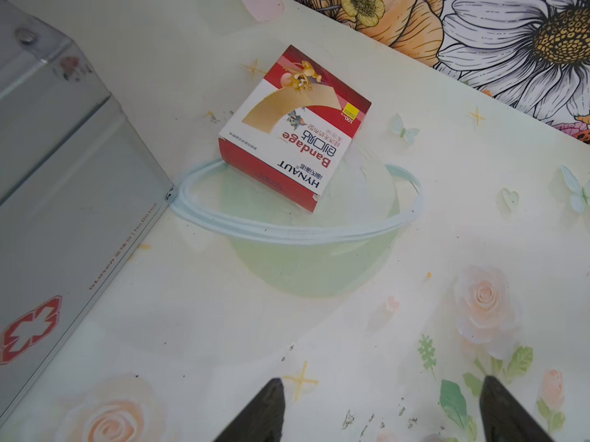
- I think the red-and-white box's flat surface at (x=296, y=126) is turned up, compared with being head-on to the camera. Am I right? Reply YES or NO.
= YES
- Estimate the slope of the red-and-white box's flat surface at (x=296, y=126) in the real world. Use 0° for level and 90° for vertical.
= 0°.
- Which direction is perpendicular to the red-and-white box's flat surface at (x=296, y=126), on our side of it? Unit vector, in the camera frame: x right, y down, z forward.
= [0.07, -0.31, -0.95]
